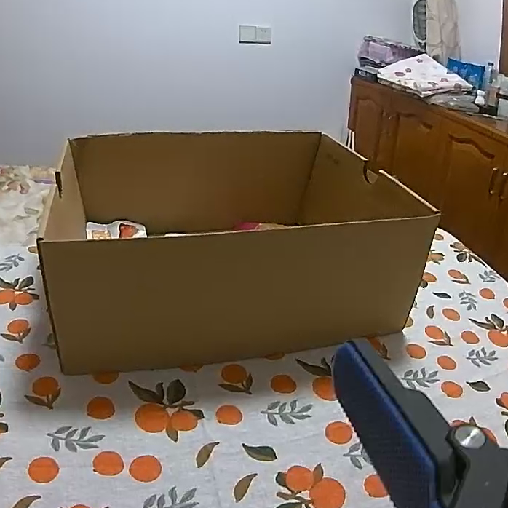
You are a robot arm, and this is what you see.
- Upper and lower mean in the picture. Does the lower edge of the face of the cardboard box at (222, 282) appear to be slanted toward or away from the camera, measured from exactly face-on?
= away
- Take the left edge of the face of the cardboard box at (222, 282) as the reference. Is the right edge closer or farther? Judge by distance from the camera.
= farther
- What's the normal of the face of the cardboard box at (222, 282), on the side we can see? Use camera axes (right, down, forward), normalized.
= x=0.29, y=0.55, z=-0.78
